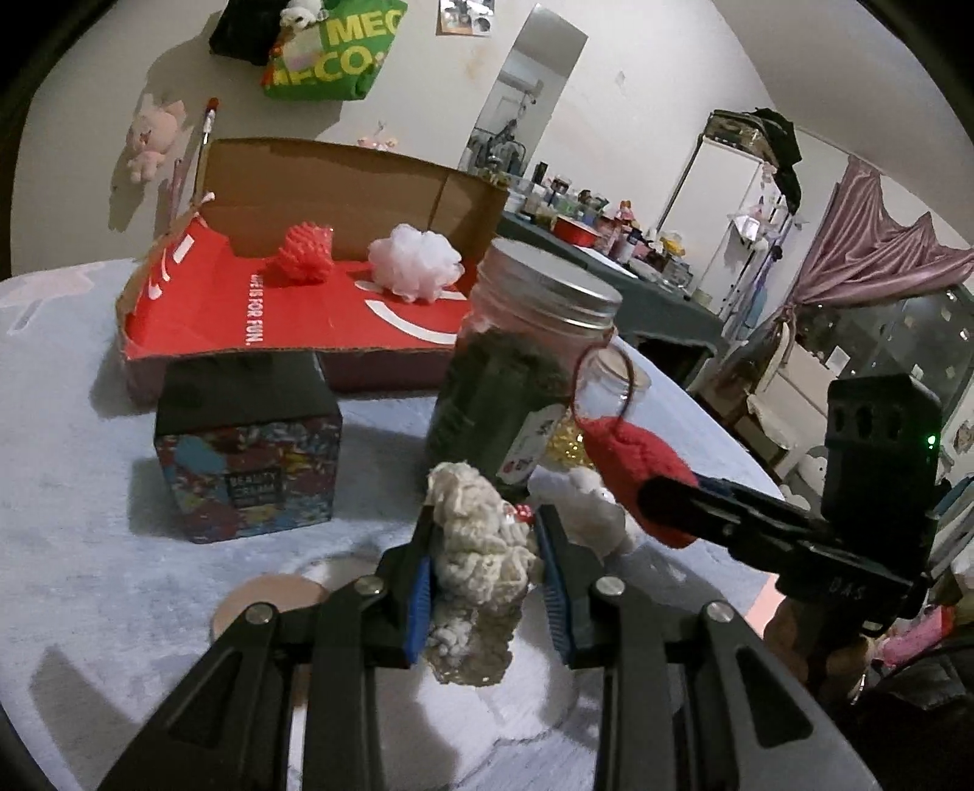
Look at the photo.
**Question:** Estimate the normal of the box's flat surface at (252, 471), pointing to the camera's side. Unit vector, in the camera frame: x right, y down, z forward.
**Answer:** x=0.51, y=0.61, z=-0.60

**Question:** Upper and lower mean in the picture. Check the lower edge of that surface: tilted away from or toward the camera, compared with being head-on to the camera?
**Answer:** Away from the camera

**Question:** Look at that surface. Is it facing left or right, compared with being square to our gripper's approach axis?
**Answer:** Right

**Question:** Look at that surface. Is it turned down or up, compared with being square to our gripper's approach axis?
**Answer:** Down

